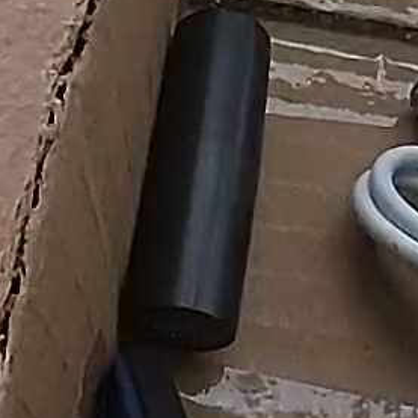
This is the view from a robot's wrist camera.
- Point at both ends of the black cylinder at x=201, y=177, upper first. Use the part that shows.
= x=221, y=5 and x=175, y=348
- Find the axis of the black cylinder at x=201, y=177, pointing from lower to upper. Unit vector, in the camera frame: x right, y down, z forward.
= x=0.12, y=-0.88, z=0.45
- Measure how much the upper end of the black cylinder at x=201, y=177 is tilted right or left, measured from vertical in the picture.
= Right by 8 degrees
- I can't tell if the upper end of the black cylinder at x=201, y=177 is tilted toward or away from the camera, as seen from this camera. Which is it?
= Away
